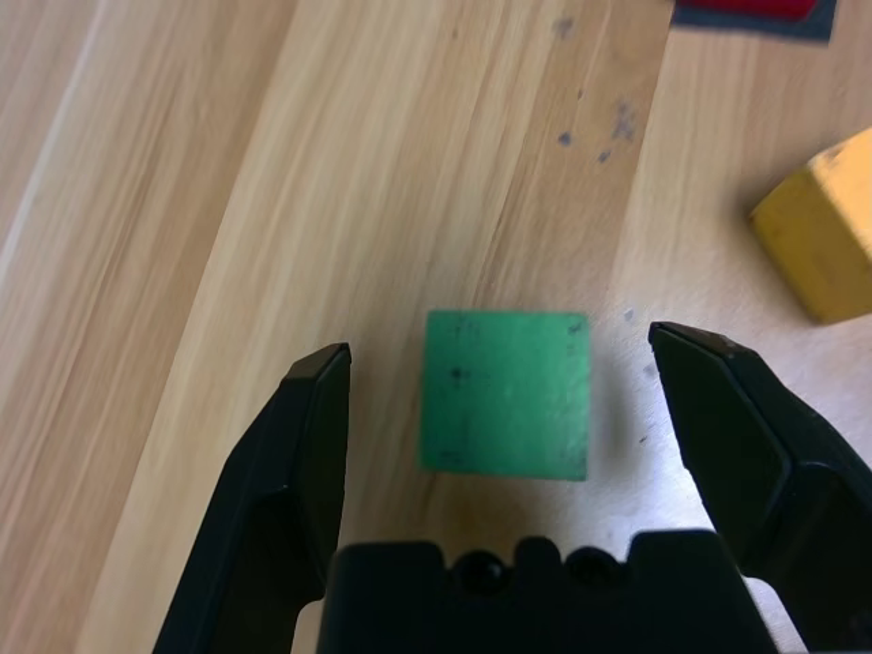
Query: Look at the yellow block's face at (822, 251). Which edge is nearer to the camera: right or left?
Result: The right edge.
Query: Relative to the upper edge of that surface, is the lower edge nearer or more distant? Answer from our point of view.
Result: More distant.
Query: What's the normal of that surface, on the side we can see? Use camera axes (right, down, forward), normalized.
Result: (-0.90, 0.43, 0.07)
